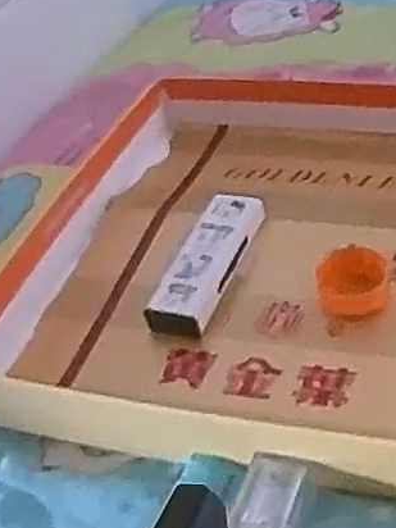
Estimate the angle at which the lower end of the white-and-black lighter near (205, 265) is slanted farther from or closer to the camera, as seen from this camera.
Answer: 39° closer
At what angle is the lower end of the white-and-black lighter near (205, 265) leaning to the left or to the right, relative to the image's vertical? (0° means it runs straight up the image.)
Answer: 29° left
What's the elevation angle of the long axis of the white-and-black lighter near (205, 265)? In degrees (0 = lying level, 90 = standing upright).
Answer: 4°
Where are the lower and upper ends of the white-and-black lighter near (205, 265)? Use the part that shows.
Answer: (164, 339) and (247, 191)
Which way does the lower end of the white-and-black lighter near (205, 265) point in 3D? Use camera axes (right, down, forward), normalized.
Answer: (-0.40, 0.68, -0.61)
